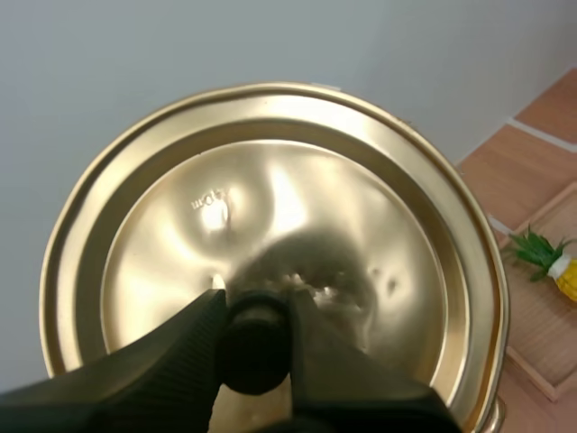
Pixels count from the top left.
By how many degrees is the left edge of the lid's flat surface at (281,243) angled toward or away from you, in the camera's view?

Away from me by 6°

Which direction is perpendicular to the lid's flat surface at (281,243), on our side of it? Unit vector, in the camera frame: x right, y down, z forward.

[-0.08, 0.04, -1.00]

